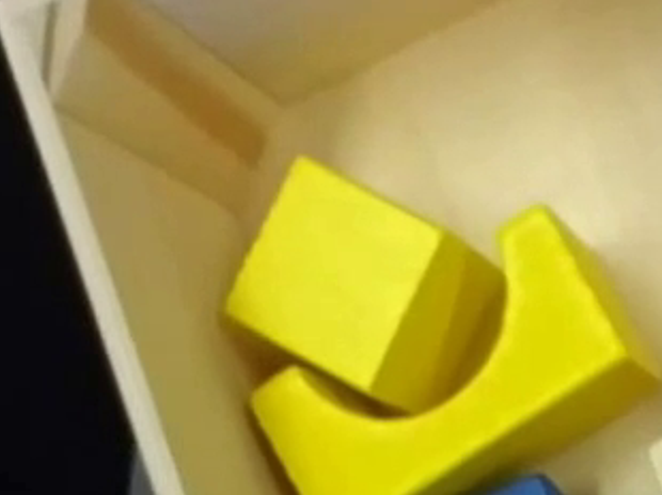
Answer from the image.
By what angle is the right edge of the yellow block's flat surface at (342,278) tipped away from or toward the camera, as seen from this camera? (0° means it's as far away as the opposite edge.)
25° toward.
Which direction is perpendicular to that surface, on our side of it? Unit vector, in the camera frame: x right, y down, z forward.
(-0.43, -0.16, -0.89)
